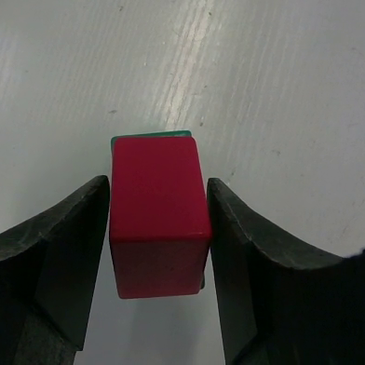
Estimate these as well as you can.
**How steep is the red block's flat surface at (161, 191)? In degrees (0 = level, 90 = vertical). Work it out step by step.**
Normal (right, down, forward): (0.09, -0.55, -0.83)
Up: (0.11, 0.11, -0.99)
Result: 40 degrees

